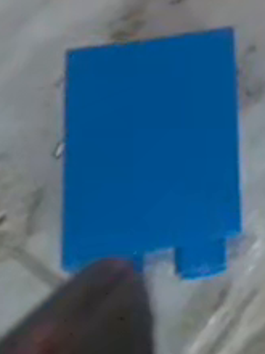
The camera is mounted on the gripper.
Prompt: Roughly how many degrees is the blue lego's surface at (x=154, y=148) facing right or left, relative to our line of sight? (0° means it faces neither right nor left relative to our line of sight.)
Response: Left by 5°

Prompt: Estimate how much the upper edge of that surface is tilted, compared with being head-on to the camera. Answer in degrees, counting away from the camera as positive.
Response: 8

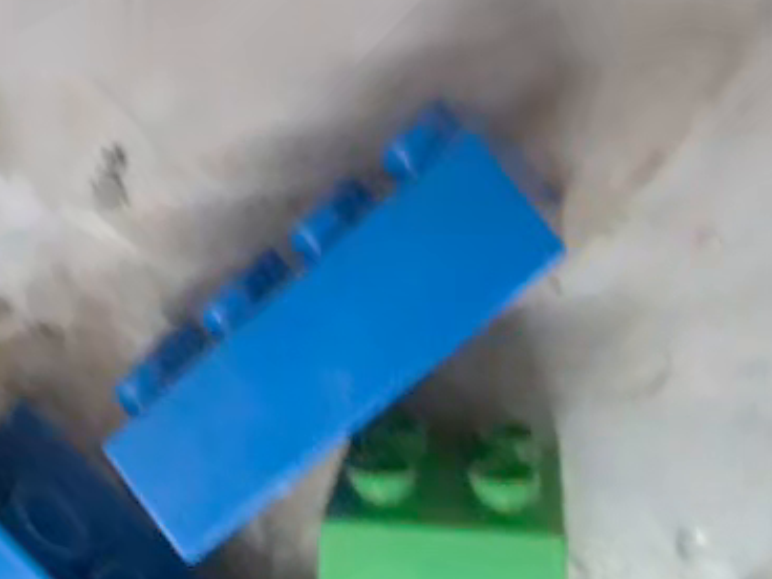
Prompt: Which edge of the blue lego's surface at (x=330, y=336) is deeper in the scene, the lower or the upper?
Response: Lower

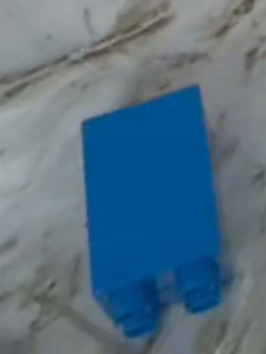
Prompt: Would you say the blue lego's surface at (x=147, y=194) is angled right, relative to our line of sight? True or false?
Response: False

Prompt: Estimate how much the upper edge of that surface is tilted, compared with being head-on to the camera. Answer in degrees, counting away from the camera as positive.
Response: 17

